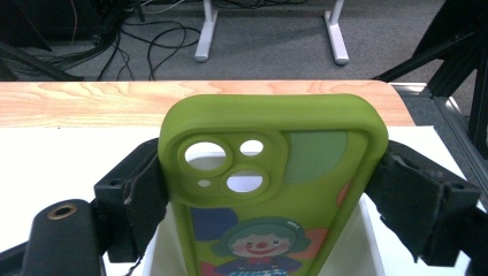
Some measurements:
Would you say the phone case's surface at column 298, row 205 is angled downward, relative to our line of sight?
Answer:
Yes
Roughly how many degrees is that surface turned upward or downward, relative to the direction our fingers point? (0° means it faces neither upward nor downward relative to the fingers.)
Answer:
17° downward
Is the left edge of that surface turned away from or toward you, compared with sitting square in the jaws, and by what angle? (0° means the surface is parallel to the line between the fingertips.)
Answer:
4° toward me
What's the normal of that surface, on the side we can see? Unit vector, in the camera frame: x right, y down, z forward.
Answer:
x=0.07, y=0.58, z=-0.81
